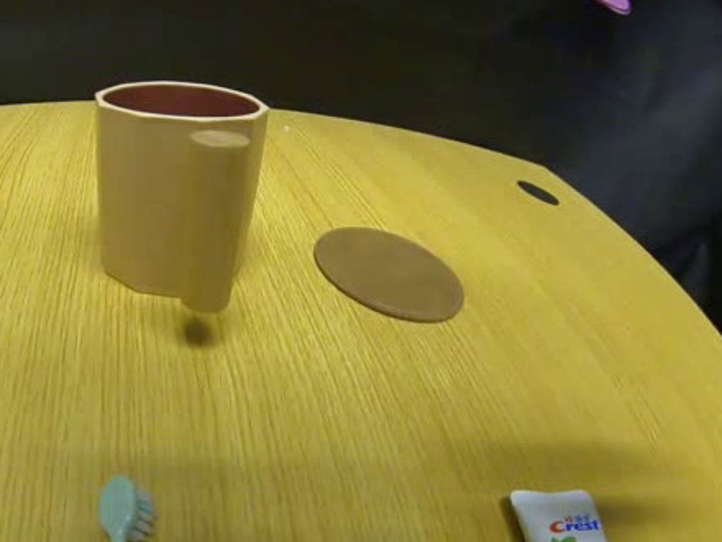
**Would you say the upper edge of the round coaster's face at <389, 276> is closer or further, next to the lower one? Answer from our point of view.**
further

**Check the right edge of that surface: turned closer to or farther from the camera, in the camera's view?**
farther

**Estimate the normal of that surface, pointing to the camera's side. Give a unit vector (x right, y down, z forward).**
(0.33, -0.78, -0.54)

